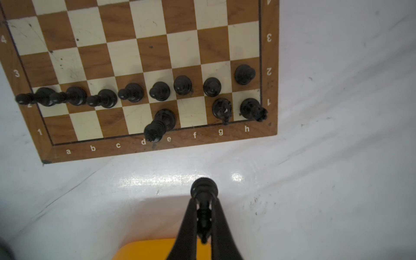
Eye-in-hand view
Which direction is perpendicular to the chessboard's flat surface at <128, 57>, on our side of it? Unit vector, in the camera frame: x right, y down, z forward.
[0.04, 0.29, -0.96]

